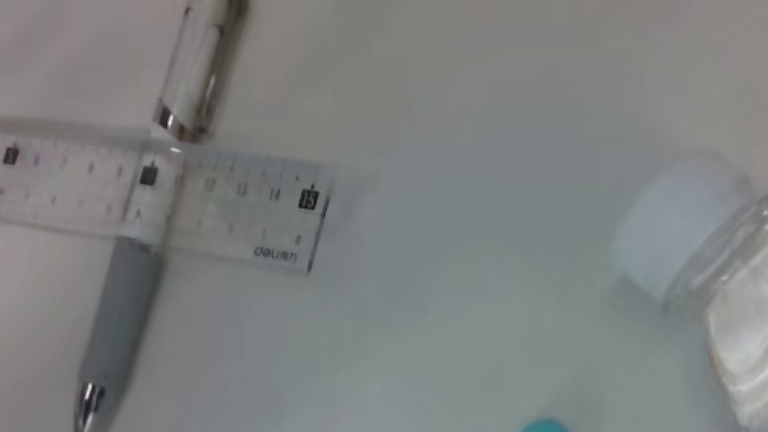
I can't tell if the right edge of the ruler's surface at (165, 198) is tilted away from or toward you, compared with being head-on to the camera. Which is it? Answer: Toward me
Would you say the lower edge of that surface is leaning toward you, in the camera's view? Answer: Yes
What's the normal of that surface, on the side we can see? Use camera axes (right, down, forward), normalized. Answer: x=-0.44, y=-0.31, z=-0.84
